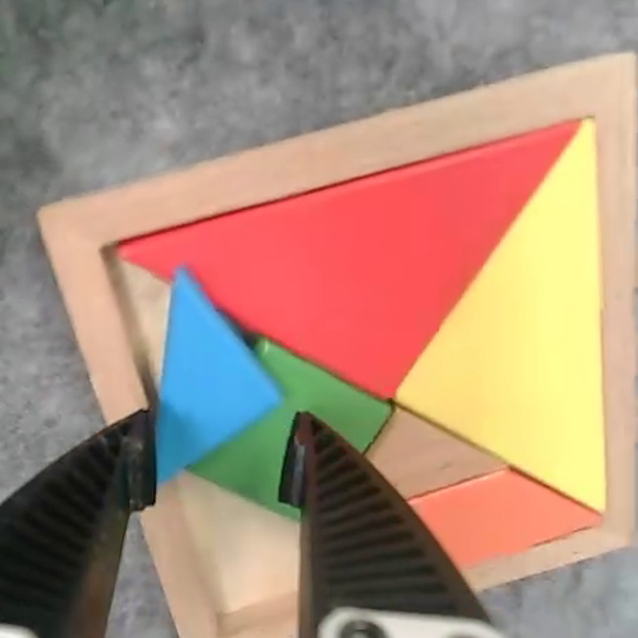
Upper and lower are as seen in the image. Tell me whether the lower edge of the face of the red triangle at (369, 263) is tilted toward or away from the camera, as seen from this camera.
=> Away.
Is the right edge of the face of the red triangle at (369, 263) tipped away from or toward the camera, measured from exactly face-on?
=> Away.
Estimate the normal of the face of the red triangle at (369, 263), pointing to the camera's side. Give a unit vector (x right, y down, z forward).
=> x=0.32, y=0.29, z=-0.90
